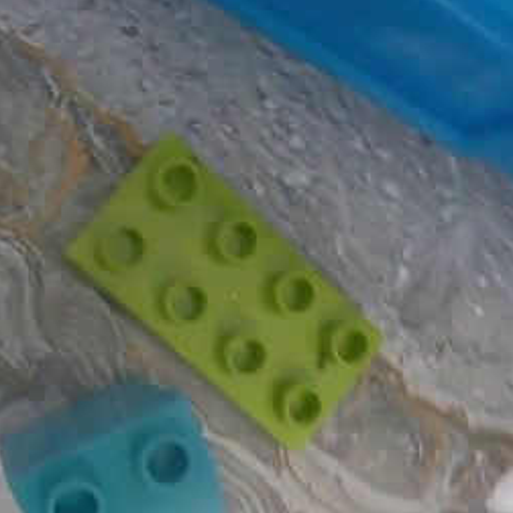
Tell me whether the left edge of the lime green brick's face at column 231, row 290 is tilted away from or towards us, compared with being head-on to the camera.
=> Towards
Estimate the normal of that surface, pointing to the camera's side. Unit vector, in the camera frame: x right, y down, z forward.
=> [0.33, -0.02, -0.94]
